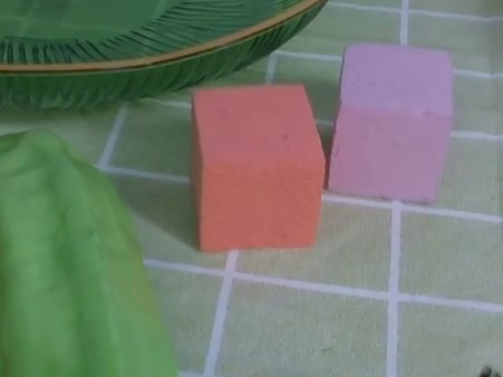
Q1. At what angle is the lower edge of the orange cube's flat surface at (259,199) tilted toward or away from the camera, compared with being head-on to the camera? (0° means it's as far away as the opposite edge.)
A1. Away by 41°

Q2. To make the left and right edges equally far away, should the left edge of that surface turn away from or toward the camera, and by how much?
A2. Turn it away from the camera by 8°

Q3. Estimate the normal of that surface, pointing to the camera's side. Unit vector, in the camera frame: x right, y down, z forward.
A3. x=0.10, y=0.65, z=-0.76

